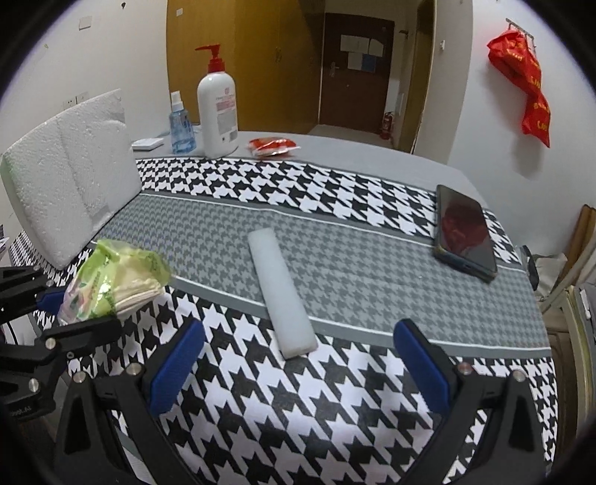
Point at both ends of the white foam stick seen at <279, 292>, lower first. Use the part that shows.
<302, 354> and <258, 229>
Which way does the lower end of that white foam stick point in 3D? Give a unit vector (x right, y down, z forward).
x=0.33, y=0.65, z=-0.68
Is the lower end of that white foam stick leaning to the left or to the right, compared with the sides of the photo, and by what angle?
to the right by 20 degrees
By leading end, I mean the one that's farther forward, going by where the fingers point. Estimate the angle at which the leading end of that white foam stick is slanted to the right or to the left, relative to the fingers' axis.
to the left by 22 degrees
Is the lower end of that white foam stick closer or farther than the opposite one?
closer
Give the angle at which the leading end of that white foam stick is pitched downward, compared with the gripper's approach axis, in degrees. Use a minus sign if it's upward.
-32
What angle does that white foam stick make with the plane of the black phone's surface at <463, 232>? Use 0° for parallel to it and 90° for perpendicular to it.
0 degrees
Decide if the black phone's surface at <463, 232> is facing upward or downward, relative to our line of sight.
upward
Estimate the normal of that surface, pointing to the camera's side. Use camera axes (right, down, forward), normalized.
x=0.02, y=-0.73, z=-0.68
